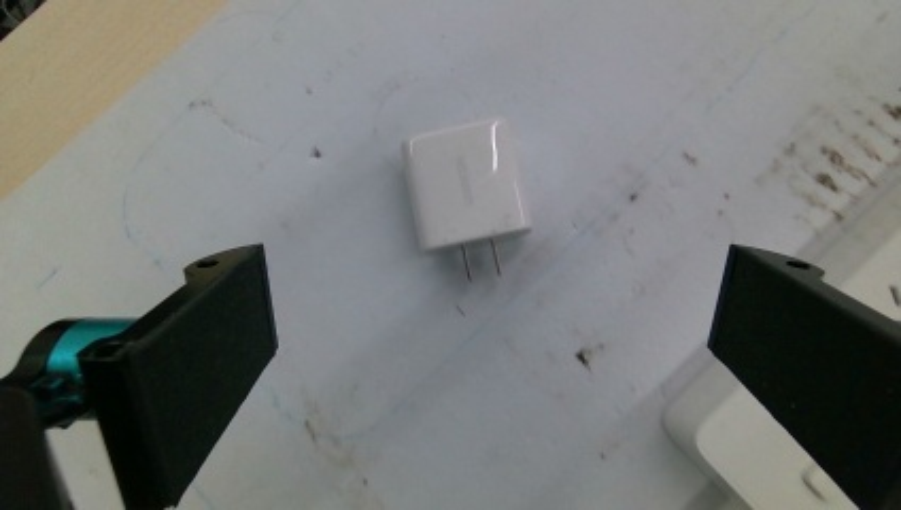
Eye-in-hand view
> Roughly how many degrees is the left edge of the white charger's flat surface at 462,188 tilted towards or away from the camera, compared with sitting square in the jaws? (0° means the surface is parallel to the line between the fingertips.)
3° away from the camera
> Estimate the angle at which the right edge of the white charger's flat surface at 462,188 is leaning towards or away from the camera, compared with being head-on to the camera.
2° towards the camera
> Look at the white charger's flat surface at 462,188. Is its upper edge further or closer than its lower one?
further
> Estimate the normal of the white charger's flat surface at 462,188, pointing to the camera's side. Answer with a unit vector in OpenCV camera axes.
(-0.06, -0.09, -0.99)
